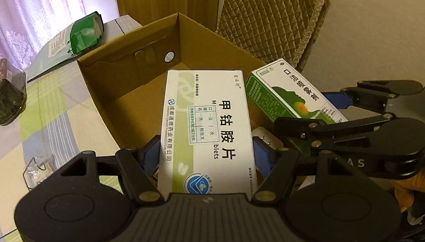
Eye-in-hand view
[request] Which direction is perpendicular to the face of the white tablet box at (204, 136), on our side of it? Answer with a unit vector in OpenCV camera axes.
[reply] [0.06, -0.44, -0.89]
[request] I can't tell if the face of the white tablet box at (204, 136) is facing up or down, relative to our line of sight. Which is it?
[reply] up
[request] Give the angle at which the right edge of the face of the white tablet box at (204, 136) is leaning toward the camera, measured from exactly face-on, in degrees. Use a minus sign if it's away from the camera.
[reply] -2
